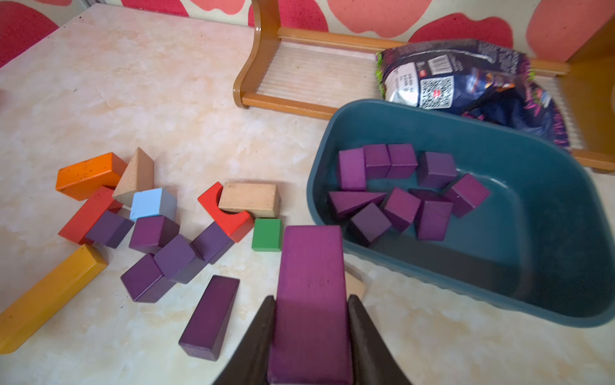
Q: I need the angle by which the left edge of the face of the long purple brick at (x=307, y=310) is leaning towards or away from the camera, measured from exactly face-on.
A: Away by 2°
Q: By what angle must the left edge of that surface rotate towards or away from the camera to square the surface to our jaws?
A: Turn it towards the camera by 2°
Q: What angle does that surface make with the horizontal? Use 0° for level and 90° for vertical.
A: 13°
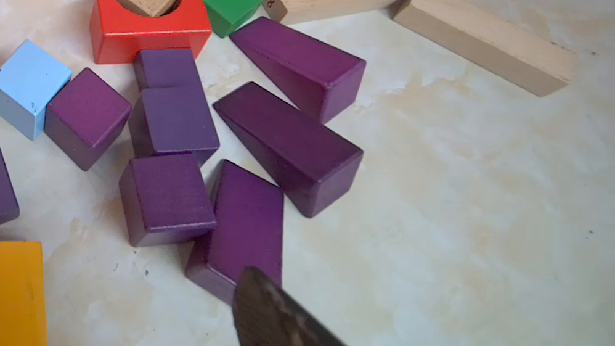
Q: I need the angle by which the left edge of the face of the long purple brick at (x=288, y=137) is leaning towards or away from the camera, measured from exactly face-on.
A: Towards by 9°
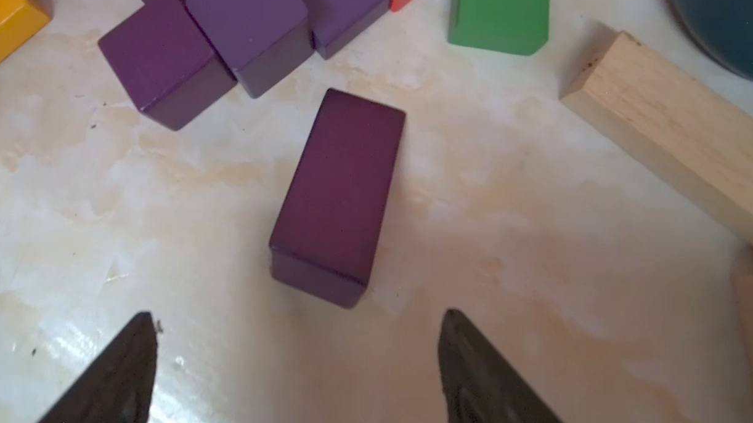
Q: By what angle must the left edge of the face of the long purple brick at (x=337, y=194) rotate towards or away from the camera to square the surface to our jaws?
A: Turn it away from the camera by 1°
